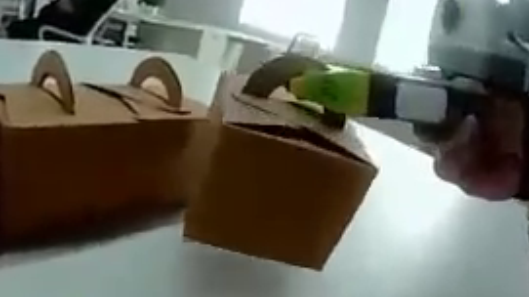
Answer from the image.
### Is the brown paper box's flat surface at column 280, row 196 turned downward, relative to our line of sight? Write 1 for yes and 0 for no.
1

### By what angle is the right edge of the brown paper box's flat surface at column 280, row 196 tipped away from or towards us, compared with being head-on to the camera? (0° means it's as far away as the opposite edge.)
Away by 11°.

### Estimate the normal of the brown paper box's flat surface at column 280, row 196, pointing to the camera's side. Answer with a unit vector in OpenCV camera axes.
[0.15, 0.34, -0.93]

